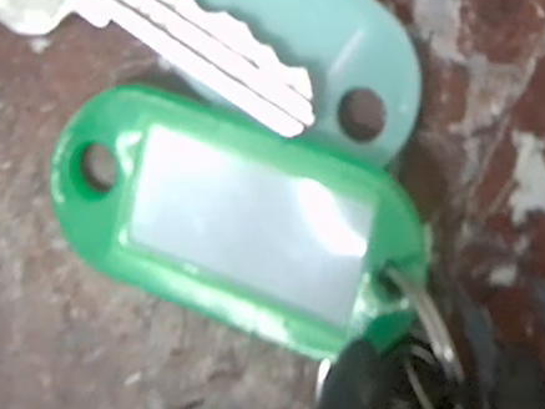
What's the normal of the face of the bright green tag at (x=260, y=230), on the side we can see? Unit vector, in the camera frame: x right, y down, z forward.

[-0.33, 0.26, -0.91]

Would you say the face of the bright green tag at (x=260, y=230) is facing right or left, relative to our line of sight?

Left

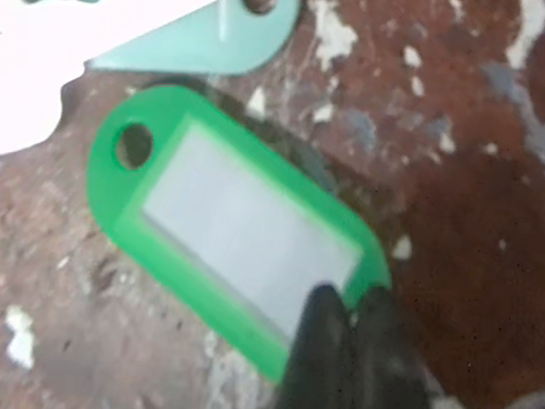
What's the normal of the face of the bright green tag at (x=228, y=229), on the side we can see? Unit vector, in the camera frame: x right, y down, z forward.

[-0.29, 0.20, -0.94]

